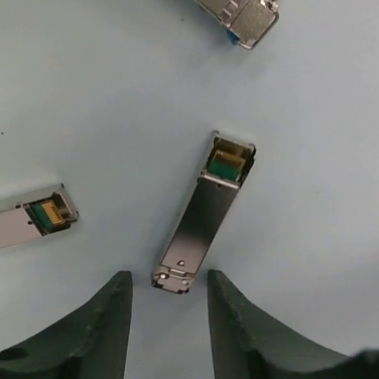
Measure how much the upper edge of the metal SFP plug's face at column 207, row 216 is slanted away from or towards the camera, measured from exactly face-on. 31° towards
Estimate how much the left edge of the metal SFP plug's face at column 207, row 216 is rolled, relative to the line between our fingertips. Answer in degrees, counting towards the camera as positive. -3
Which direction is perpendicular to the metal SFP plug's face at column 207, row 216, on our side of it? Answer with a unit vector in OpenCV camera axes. (-0.01, 0.46, -0.89)
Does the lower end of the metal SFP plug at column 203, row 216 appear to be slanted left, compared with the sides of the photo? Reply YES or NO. YES
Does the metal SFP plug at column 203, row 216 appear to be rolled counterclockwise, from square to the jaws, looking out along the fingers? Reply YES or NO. NO
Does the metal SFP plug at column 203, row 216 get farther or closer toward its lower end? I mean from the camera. farther
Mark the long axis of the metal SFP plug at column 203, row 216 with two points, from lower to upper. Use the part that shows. column 165, row 291 and column 241, row 139
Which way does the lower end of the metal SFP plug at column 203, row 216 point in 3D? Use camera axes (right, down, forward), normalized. (-0.38, 0.82, 0.43)
